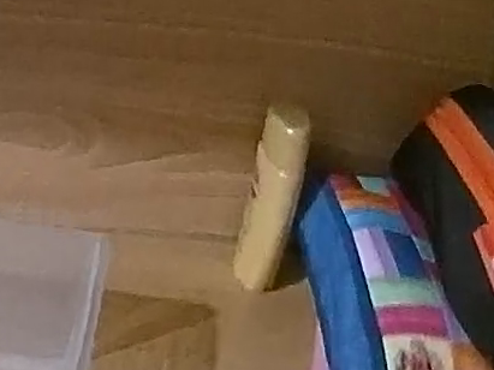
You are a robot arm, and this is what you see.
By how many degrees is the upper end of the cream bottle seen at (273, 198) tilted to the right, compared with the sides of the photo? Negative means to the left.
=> 14
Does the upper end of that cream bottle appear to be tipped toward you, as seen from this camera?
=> Yes.
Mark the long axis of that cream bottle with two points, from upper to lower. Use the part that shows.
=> (293, 105) and (248, 289)
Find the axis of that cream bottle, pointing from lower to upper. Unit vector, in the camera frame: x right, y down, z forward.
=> [0.19, -0.85, -0.49]
